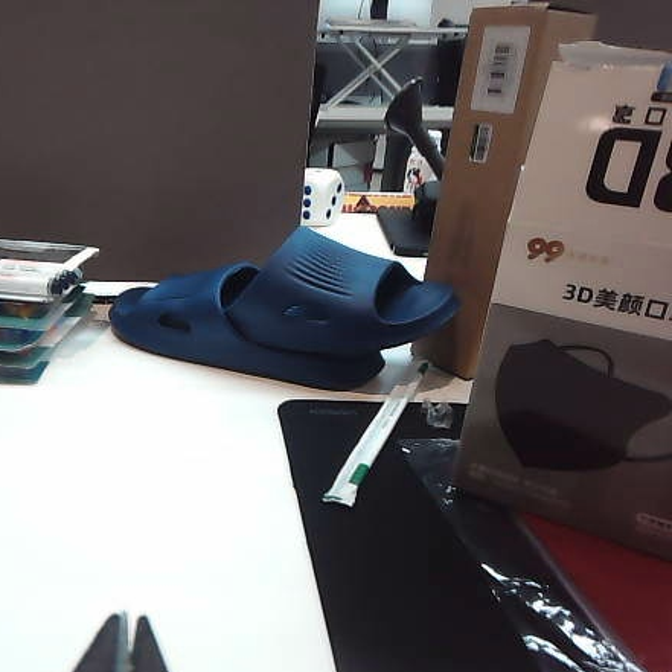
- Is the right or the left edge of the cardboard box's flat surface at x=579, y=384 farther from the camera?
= Left.
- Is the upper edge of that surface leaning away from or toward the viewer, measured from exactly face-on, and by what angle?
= 21° toward.
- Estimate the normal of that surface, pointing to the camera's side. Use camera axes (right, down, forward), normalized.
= [-0.44, 0.29, -0.85]
